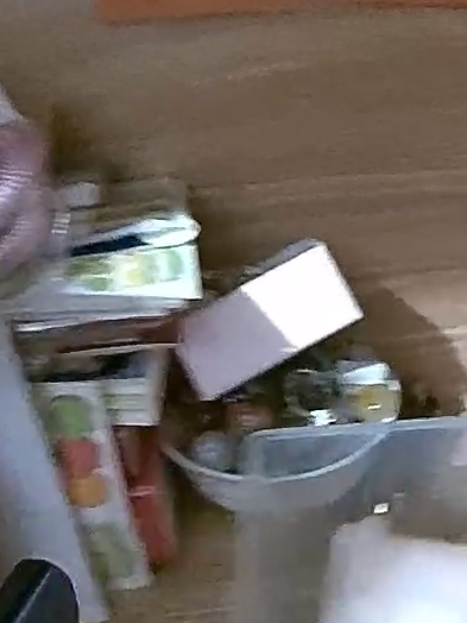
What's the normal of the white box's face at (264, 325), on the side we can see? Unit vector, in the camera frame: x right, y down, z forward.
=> x=-0.03, y=0.18, z=-0.98
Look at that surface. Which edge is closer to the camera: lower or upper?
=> upper
